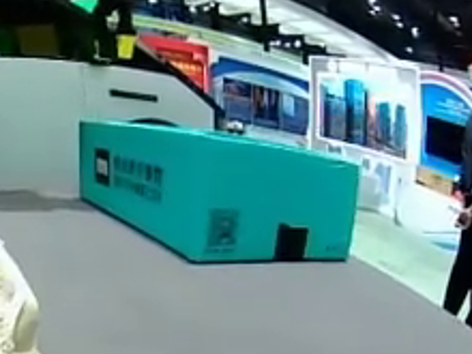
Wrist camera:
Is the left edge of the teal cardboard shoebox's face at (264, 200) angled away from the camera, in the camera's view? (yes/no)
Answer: no
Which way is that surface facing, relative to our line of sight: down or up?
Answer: down
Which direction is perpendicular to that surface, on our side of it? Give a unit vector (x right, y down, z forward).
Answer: [0.64, 0.13, -0.76]
